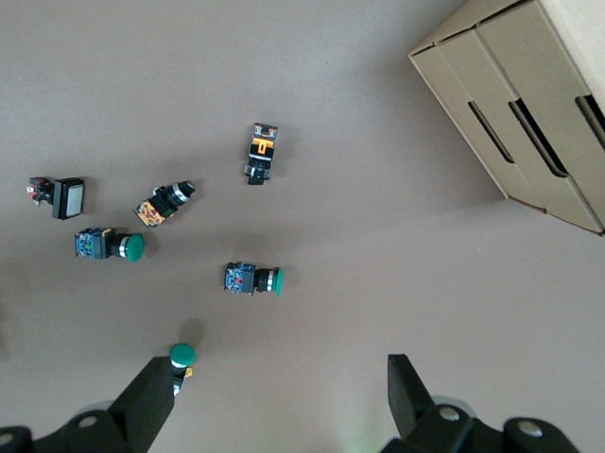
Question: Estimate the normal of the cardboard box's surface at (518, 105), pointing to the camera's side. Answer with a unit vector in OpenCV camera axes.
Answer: x=-0.76, y=0.63, z=0.17

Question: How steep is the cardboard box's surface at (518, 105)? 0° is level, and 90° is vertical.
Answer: 90°.

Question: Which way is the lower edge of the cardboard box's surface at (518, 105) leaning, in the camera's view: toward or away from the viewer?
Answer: Away.

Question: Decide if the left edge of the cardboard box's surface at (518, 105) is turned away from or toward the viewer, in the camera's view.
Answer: Away.

